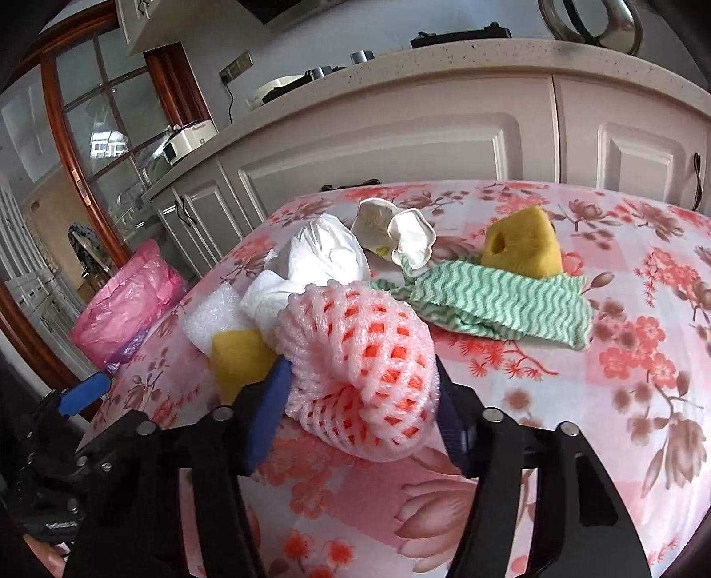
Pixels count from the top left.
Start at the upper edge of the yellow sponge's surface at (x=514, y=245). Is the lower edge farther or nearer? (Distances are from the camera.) Nearer.
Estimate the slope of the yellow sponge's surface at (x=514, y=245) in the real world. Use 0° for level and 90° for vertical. 30°.
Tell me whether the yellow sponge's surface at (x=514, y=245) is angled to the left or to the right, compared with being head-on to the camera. Left.
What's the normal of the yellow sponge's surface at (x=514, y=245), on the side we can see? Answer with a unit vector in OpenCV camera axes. (-0.72, -0.61, -0.33)
